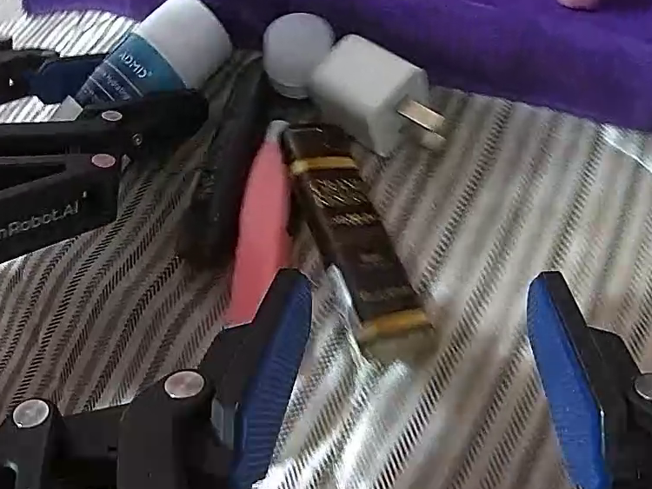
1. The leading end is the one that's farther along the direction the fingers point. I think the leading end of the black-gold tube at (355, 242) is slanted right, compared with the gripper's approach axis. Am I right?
Nope
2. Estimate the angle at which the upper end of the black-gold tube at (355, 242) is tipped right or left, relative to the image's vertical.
Left by 26°
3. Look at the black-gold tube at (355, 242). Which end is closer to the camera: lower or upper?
Lower
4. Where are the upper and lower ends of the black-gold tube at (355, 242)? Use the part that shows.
(300, 122) and (413, 359)
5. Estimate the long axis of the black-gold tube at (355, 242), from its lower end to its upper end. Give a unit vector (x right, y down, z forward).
(-0.36, -0.82, 0.44)
